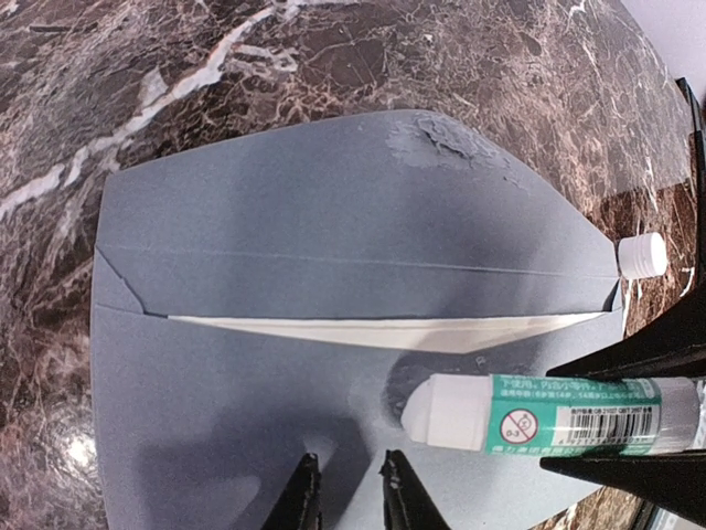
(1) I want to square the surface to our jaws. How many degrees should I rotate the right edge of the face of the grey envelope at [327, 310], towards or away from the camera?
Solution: turn it 22° towards the camera
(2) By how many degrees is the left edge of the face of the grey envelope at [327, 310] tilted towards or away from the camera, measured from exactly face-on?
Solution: 18° towards the camera
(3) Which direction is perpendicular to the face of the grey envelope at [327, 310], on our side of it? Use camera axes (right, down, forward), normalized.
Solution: [0.38, -0.14, -0.91]
